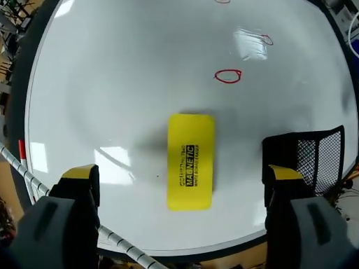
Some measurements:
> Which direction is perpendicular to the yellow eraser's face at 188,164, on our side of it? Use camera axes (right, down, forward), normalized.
x=0.05, y=0.01, z=-1.00
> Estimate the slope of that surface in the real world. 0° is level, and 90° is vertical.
1°
